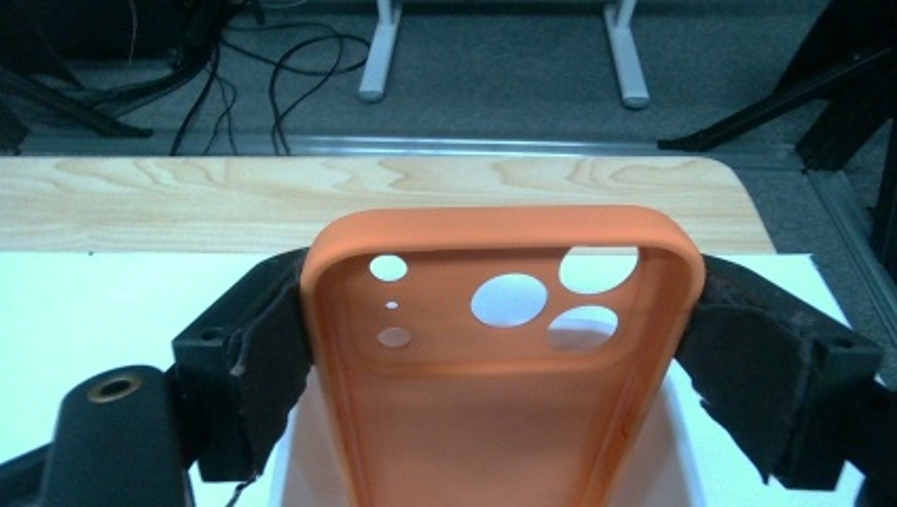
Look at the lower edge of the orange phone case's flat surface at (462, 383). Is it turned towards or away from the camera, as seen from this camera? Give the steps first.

Normal (right, down, forward): [0.03, 0.51, -0.86]
Result: Away

